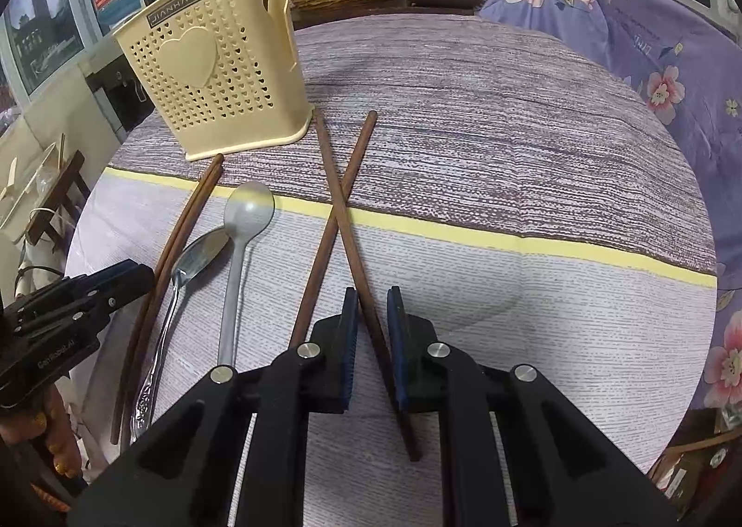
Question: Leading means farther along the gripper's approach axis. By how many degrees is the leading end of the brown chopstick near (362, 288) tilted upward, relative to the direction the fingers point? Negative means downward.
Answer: 37

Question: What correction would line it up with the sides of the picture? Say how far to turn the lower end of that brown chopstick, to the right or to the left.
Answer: turn it 16° left

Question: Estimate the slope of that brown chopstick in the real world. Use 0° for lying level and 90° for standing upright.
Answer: 1°

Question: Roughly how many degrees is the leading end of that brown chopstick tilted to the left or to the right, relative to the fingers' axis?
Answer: 19° left

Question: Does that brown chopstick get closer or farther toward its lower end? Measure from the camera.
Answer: closer

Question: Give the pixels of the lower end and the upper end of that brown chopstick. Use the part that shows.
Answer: (416, 461) and (315, 110)

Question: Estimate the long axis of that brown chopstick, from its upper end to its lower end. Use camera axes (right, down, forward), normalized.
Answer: (0.26, 0.83, -0.49)

